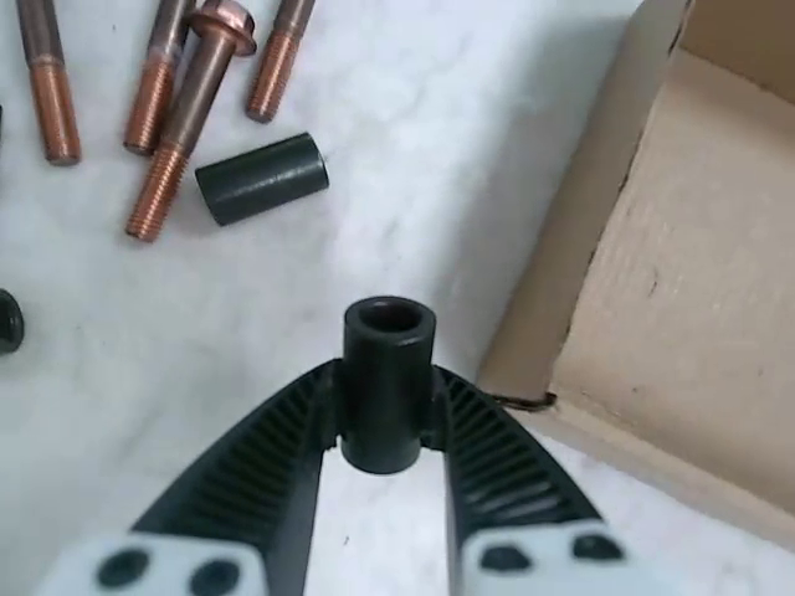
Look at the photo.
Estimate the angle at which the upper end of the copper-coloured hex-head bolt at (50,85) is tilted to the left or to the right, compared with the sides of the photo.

10 degrees to the left

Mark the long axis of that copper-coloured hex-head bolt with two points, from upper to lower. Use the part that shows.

(36,0) and (65,164)

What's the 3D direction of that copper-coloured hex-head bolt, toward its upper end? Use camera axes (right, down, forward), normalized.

(-0.19, -0.98, 0.00)

